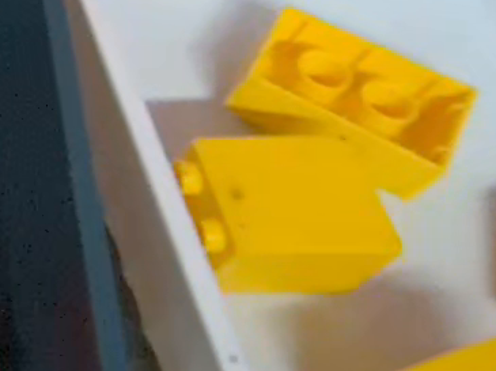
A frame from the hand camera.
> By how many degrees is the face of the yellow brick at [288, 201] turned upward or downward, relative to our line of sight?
26 degrees up.
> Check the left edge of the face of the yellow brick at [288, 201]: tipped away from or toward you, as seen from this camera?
Toward.
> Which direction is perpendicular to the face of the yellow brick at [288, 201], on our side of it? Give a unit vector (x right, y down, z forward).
[0.37, -0.41, -0.84]
